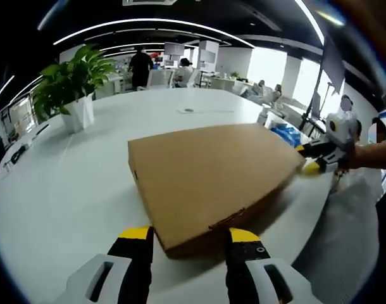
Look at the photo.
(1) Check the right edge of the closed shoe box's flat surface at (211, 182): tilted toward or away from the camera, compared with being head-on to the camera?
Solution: away
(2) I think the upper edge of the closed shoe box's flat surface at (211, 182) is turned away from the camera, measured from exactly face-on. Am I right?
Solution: yes
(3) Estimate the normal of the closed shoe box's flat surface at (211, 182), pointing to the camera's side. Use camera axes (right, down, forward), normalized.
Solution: [0.12, -0.79, -0.60]
